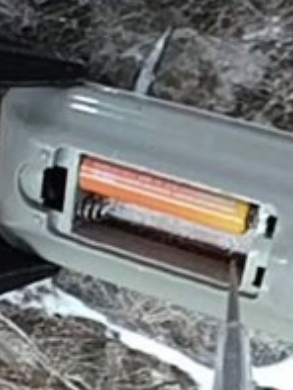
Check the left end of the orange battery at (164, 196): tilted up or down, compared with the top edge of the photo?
Up.
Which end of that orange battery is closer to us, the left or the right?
Right.
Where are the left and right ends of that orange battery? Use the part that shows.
(79, 171) and (250, 221)
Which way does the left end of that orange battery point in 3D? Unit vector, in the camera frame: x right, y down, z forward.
x=-0.93, y=-0.27, z=0.26
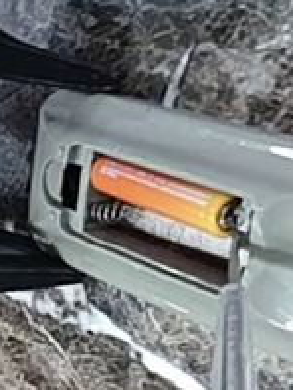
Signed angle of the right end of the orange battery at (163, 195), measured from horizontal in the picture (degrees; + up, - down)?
-19
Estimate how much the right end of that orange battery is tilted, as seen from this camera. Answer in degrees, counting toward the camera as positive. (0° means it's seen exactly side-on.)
38
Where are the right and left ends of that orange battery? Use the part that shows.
(234, 219) and (92, 169)
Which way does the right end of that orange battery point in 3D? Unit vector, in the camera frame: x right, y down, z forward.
x=0.73, y=0.26, z=-0.63
